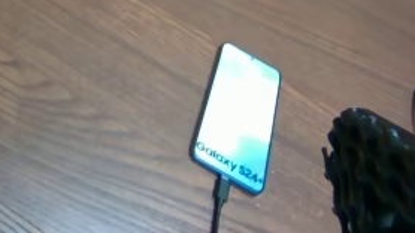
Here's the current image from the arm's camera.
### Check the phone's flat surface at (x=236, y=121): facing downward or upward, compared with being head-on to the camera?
Upward.

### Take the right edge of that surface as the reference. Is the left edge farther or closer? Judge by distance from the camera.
Closer.

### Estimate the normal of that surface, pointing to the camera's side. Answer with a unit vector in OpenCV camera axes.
(0.46, -0.45, -0.77)

